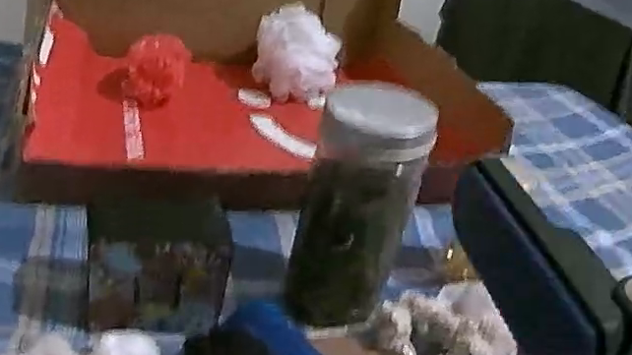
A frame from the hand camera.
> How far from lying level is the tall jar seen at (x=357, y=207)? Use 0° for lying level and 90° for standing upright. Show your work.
Ends: upper (x=394, y=85); lower (x=313, y=327)
Axis, lower to upper (right, down, forward): x=0.23, y=-0.85, z=-0.47
Up: x=0.19, y=-0.82, z=-0.53
Result: 86°
